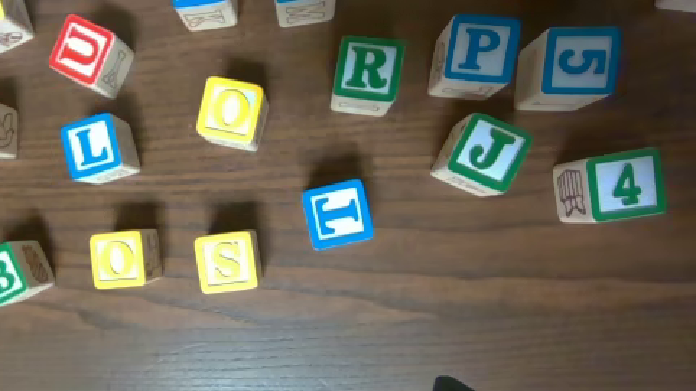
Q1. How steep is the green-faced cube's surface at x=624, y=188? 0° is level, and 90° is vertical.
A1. 1°

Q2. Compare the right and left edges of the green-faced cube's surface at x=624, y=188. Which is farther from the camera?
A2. the right edge

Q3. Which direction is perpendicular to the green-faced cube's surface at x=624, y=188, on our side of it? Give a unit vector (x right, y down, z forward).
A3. (0.09, -0.07, -0.99)

